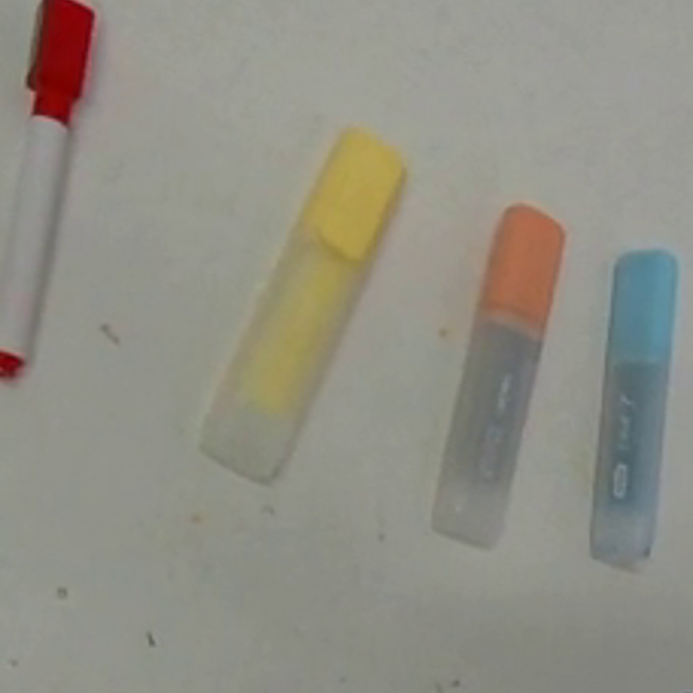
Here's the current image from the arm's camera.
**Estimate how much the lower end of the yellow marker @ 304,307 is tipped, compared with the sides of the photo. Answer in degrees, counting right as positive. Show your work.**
Ends: lower 232,469; upper 378,139
Result: -24

